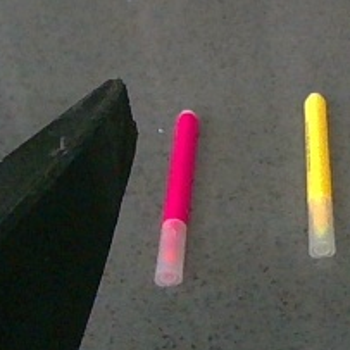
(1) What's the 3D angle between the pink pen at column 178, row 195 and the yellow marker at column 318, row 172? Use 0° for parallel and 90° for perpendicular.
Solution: 2°
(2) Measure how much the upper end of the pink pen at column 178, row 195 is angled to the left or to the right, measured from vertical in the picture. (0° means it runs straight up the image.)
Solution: 7° right
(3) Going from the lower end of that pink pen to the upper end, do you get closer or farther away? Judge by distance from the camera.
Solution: farther away
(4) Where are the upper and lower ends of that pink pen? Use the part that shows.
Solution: column 188, row 111 and column 167, row 285
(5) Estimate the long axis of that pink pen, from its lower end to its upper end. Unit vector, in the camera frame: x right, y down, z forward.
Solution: [0.07, -0.73, 0.68]
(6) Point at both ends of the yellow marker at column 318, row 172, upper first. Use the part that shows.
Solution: column 314, row 93 and column 323, row 257
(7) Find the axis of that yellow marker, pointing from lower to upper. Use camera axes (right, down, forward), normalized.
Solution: [0.11, -0.74, 0.67]
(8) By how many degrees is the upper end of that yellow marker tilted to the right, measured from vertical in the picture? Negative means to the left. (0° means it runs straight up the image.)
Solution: -3
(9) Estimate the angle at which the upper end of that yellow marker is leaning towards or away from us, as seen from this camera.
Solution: 43° away
